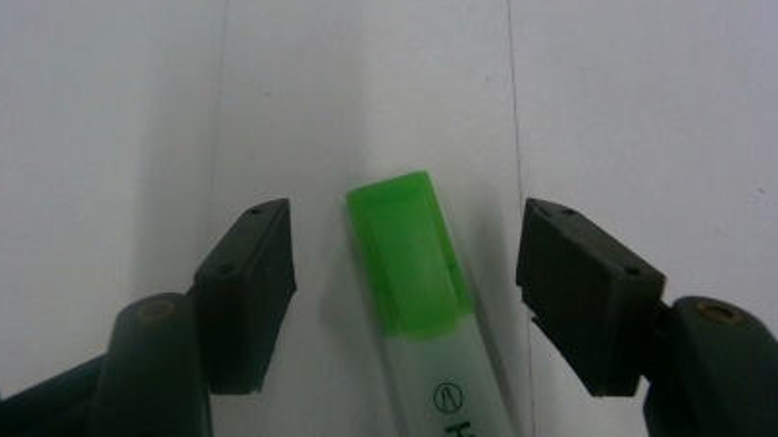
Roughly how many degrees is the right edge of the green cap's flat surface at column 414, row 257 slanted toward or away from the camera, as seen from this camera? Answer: Away by 4 degrees.
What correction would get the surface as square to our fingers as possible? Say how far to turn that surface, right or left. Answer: Turn it right by 3 degrees.
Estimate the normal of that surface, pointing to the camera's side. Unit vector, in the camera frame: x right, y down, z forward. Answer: (0.00, -0.12, -0.99)
